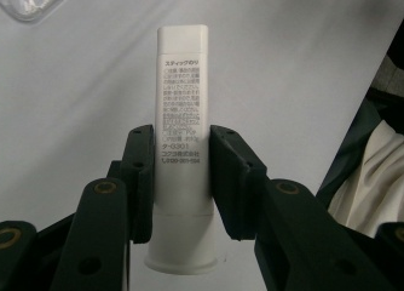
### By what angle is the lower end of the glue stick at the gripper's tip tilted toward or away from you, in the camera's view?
0°

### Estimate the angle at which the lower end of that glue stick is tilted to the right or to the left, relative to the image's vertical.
0°

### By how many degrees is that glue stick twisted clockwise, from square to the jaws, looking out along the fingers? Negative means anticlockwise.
-1

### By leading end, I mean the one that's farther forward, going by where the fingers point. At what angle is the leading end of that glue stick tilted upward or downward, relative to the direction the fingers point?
Upward by 71°

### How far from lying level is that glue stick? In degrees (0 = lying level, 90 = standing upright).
5°

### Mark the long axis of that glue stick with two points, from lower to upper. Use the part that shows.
(183, 273) and (182, 25)

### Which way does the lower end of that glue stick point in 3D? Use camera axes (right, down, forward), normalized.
[0.01, 1.00, -0.01]

